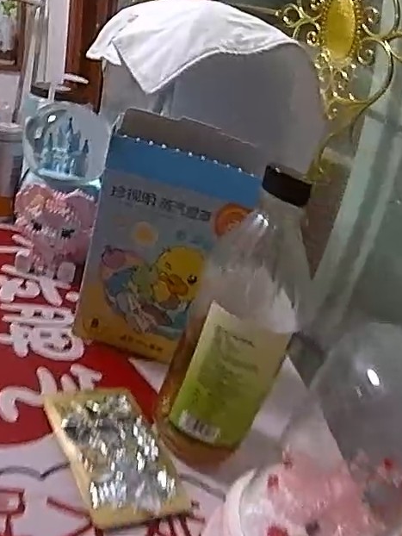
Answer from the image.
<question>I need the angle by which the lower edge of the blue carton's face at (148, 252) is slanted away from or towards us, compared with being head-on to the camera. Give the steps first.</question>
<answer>Normal (right, down, forward): [0.06, 0.43, -0.90]
Result: Away by 24°</answer>
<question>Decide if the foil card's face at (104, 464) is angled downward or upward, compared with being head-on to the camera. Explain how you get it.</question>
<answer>Normal (right, down, forward): [0.30, -0.87, -0.40]
Result: Up</answer>
